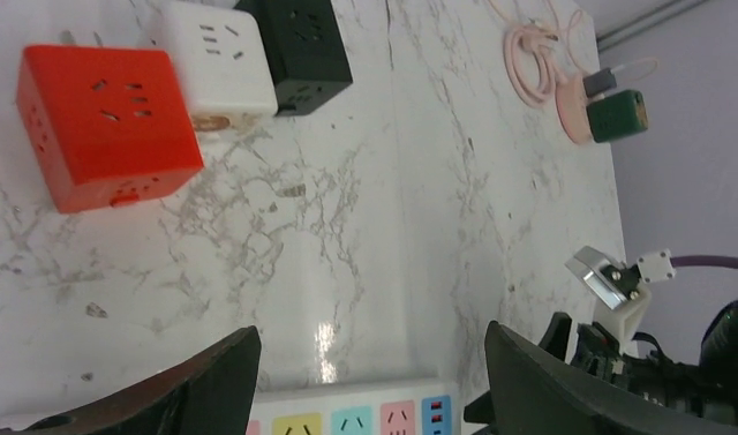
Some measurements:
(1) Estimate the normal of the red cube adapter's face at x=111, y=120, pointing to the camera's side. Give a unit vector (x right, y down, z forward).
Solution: (0.64, -0.21, -0.74)
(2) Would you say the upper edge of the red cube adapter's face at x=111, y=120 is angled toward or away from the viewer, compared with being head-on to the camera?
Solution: away from the viewer
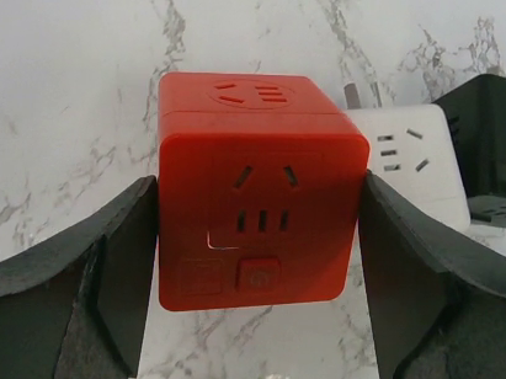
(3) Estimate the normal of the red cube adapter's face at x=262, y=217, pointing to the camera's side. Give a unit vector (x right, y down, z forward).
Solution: (0.17, 0.47, -0.86)
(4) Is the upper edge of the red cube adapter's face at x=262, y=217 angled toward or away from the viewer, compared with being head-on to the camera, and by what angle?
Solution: 32 degrees toward the viewer
